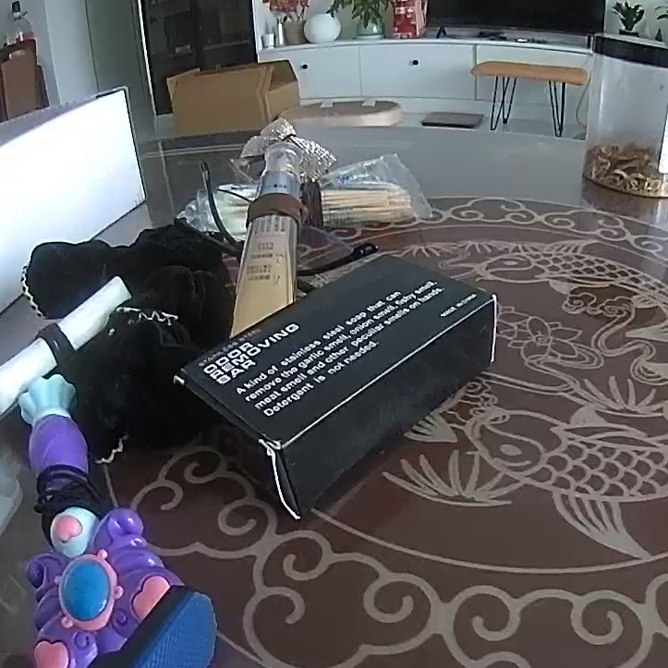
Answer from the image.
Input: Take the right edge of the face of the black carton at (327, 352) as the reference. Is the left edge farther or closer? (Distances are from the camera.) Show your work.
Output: Normal (right, down, forward): [-0.12, -0.81, -0.57]
Result: Farther.
